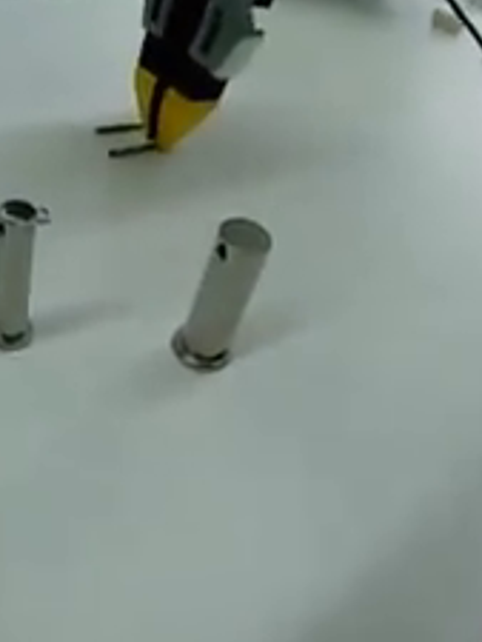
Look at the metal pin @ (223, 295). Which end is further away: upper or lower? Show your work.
Ends: upper (252, 221); lower (192, 368)
Axis, lower to upper (right, down, forward): [0.30, -0.67, -0.68]
Result: the lower end
